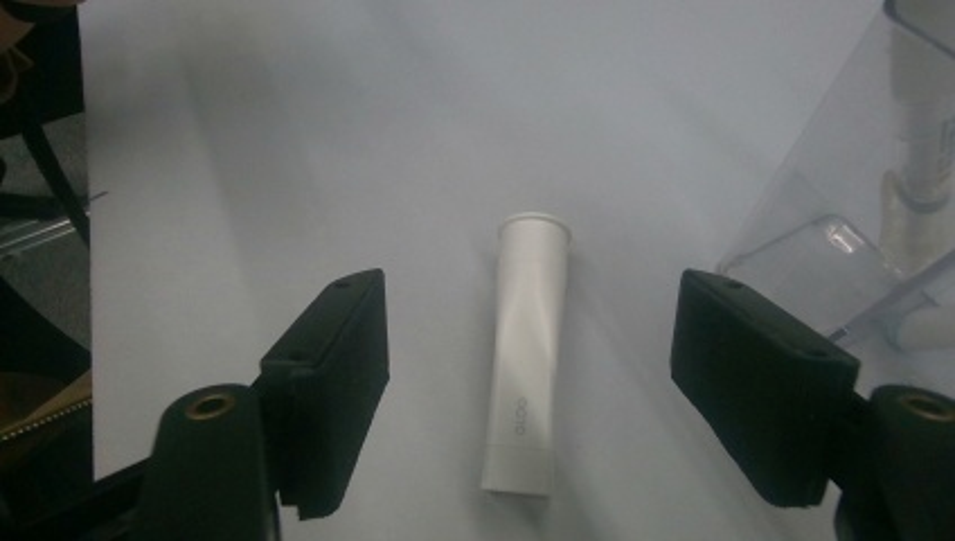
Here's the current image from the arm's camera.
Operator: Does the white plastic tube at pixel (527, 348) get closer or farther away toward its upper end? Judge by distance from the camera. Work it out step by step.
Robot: Ends: upper (538, 214); lower (514, 493)
Axis, lower to upper (right, down, forward): (0.13, -0.88, 0.46)
Result: farther away
